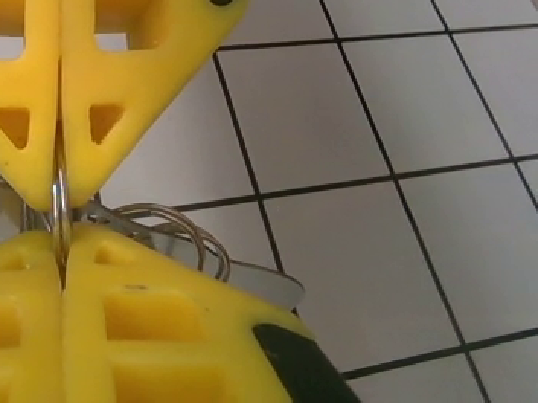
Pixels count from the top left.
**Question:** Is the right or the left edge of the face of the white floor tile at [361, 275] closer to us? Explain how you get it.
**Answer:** Normal (right, down, forward): x=0.49, y=-0.24, z=-0.84
Result: left

